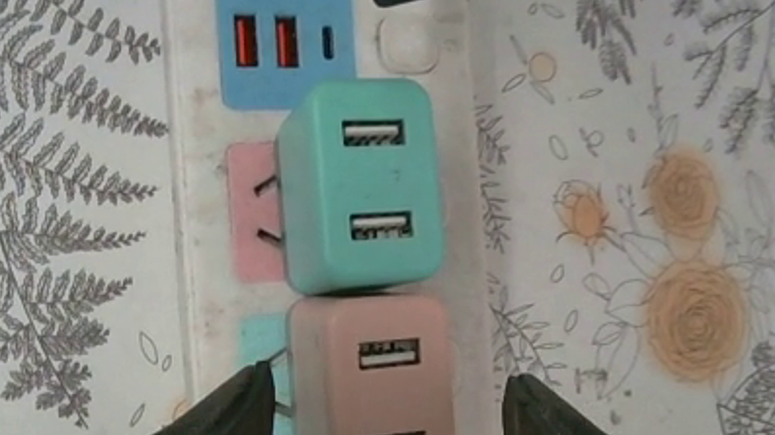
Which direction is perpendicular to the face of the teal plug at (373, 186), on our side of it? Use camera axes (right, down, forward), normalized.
x=0.29, y=-0.13, z=-0.95
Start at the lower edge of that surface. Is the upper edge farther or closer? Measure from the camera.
farther
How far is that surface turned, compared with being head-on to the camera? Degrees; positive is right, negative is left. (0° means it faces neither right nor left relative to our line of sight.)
16
